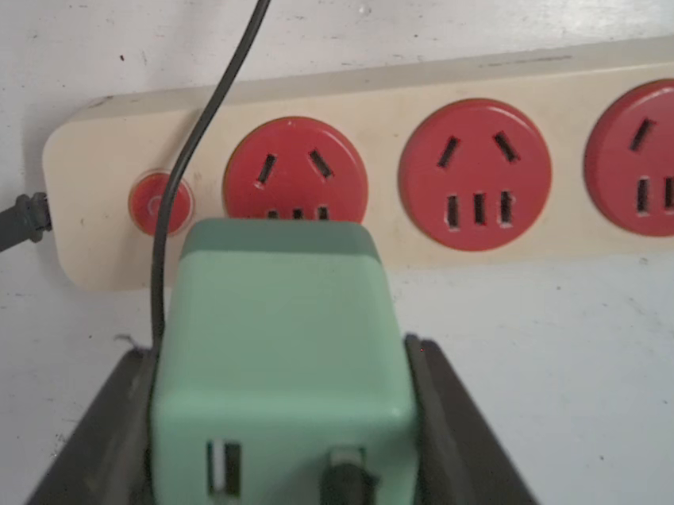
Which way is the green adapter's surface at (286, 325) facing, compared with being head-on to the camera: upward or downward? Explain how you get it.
Normal (right, down, forward): (0.11, -0.77, -0.63)
Result: Up
